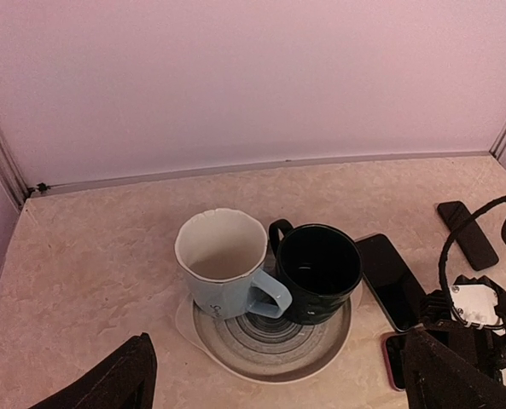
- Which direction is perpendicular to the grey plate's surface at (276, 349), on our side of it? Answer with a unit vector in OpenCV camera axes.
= (0.03, -0.65, -0.76)
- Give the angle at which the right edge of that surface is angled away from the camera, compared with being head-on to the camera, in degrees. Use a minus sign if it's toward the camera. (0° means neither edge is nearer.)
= 6
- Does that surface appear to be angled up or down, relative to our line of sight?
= Up
